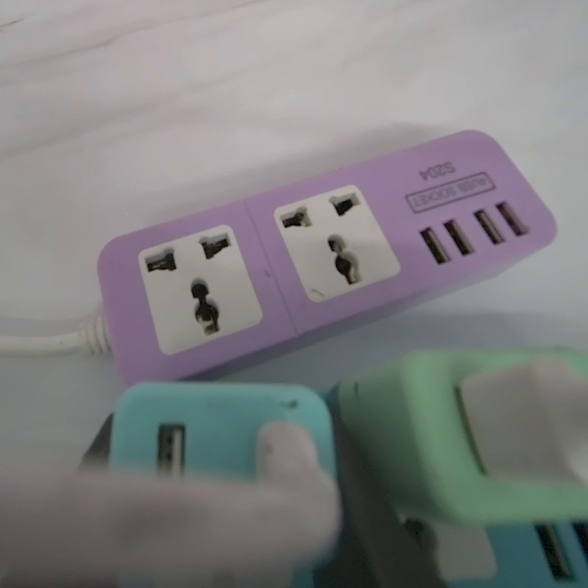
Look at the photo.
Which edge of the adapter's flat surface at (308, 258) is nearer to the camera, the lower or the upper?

lower

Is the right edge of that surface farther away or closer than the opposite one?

farther away

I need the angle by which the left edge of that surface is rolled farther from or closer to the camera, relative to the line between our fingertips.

1° closer

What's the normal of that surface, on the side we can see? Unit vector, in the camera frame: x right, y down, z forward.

[0.22, -0.27, -0.94]

